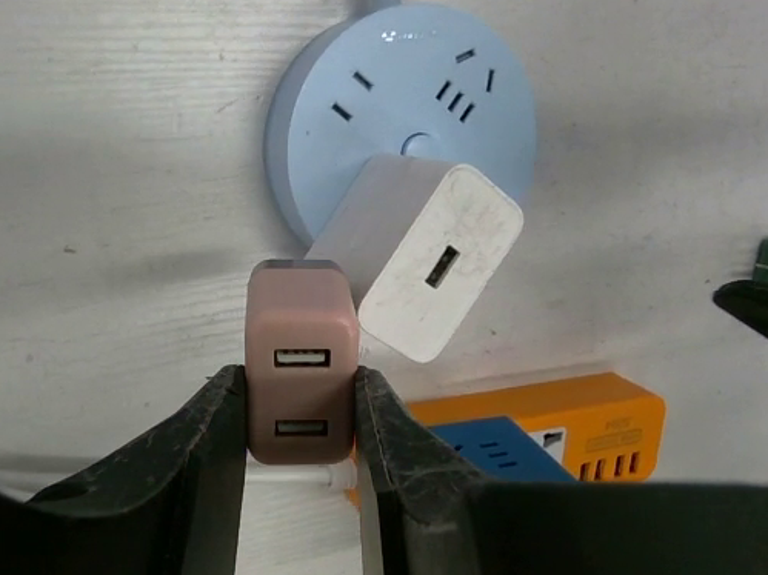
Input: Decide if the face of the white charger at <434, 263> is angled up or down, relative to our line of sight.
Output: Down.
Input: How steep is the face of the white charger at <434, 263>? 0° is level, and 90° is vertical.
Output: 1 deg.
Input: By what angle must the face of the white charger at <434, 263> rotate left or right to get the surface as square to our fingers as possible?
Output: Turn it 24 deg left.
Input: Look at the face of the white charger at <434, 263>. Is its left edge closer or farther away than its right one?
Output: Closer.
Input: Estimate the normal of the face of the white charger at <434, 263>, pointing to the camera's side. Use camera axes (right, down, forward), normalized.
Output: x=0.43, y=0.25, z=-0.87
